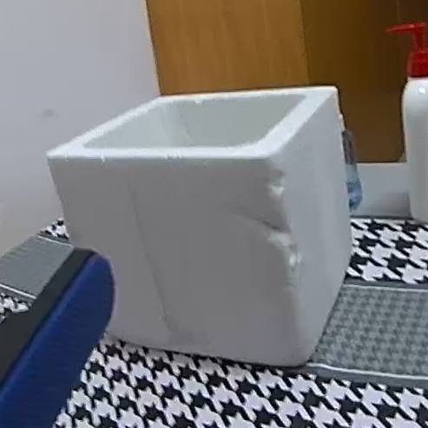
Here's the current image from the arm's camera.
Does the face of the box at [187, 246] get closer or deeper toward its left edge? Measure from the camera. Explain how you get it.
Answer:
Normal (right, down, forward): [-0.40, 0.43, -0.81]
Result: deeper
